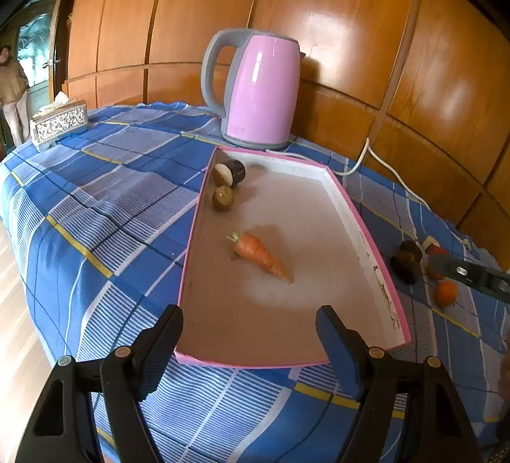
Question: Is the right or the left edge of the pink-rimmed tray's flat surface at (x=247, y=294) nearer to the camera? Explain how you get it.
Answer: Normal (right, down, forward): [0.19, -0.71, -0.68]
Result: The left edge

